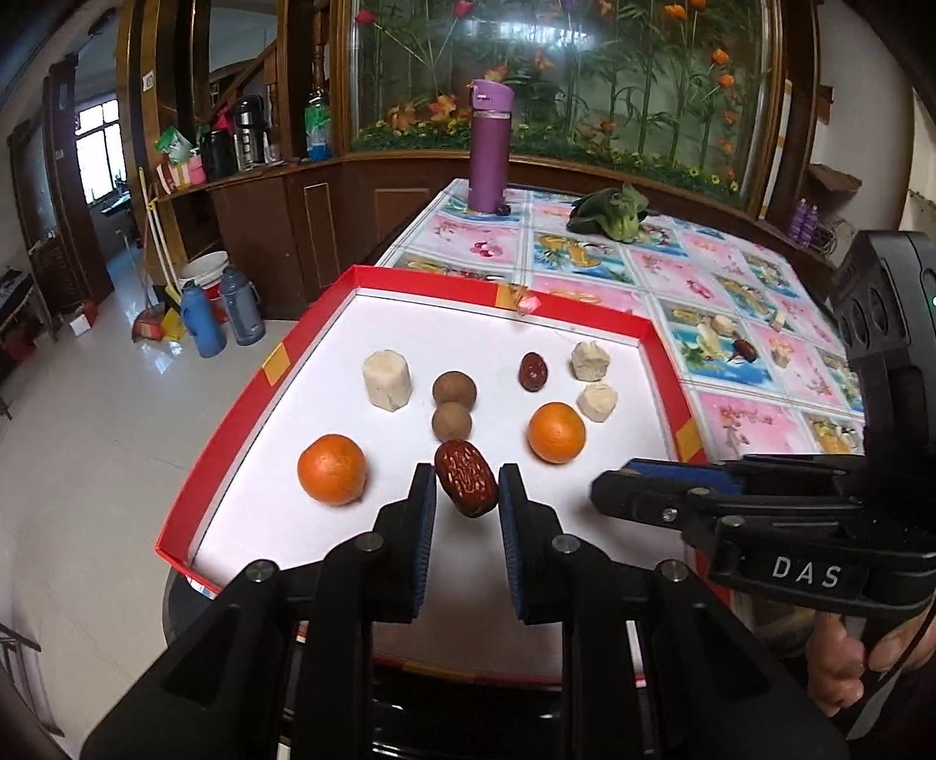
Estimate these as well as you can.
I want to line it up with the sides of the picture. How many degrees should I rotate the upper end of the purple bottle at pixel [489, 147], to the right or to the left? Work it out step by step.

Ends: upper [494, 79]; lower [484, 216]
Result: turn it left by 4°

